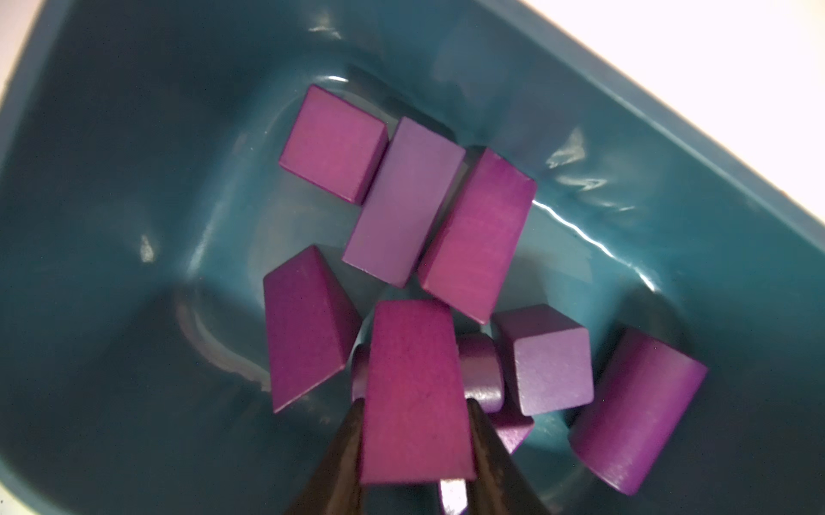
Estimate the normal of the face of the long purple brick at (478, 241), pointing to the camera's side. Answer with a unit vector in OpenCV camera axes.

[0.08, -0.05, -1.00]

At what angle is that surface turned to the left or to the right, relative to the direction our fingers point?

6° right

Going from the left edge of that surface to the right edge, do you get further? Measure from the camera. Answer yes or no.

yes

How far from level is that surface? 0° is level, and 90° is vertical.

9°

